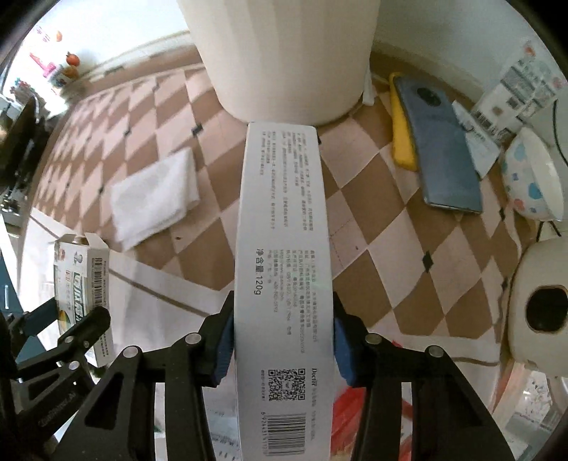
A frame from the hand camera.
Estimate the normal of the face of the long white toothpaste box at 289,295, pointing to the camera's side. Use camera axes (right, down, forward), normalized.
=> [0.09, -0.35, -0.93]
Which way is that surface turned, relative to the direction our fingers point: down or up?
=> up
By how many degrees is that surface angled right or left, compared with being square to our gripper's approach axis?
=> 6 degrees right
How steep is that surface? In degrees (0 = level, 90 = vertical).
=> 11 degrees
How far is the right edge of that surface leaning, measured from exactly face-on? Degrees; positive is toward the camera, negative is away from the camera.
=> -7
